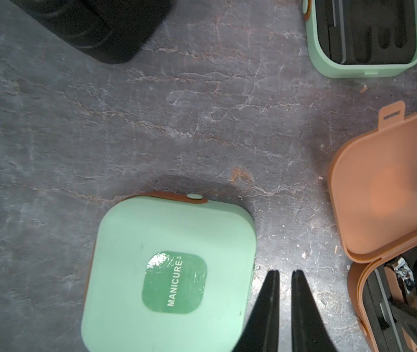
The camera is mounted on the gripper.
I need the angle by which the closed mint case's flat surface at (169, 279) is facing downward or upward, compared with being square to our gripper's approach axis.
up by 25 degrees
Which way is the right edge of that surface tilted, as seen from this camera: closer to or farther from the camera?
closer
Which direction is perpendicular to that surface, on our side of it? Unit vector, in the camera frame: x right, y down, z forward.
[-0.19, 0.05, -0.98]
